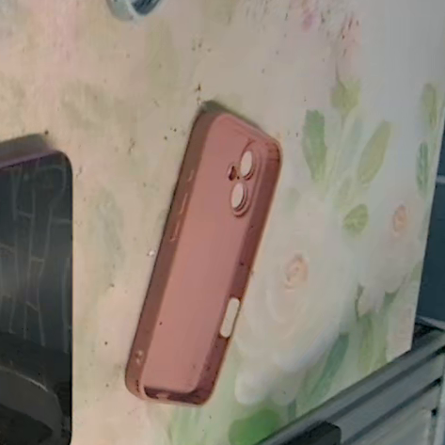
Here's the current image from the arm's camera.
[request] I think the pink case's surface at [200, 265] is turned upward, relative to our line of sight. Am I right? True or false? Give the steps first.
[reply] Normal (right, down, forward): [0.87, 0.17, -0.46]
Result: False.
